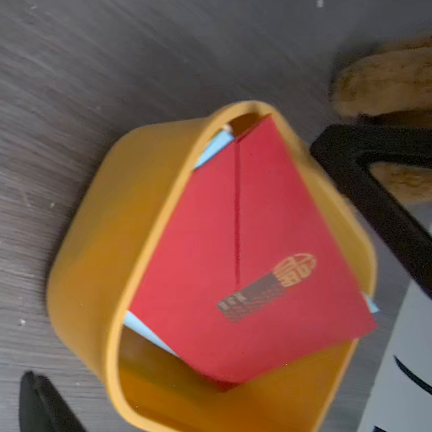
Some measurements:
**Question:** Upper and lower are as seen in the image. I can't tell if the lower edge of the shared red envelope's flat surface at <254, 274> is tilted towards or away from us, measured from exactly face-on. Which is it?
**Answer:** Away.

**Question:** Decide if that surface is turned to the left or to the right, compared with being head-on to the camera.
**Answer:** Right.

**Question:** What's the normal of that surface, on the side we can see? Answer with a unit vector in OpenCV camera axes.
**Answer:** [0.61, 0.51, -0.61]

